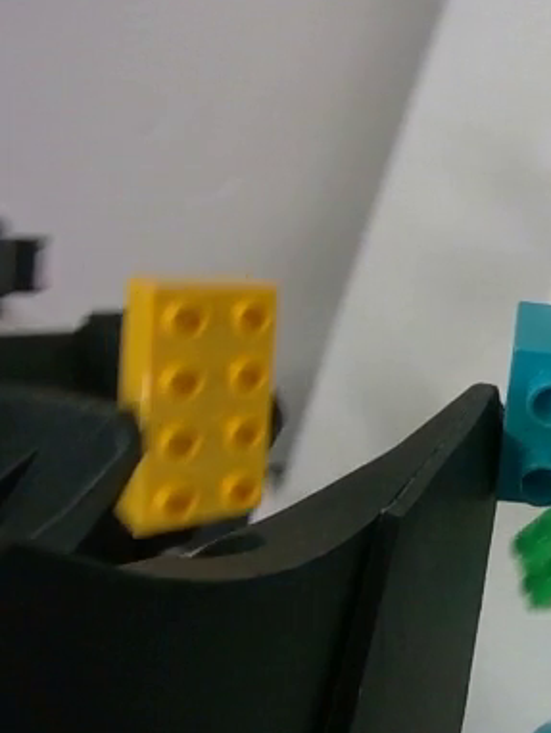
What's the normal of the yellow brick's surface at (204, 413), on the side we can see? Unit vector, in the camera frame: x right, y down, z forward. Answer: (0.30, 0.25, -0.92)
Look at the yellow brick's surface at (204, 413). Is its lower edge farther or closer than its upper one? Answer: Farther
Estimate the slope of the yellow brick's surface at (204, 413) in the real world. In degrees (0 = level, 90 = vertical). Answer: 89 deg
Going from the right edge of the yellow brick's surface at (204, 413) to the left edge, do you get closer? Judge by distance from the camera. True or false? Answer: True
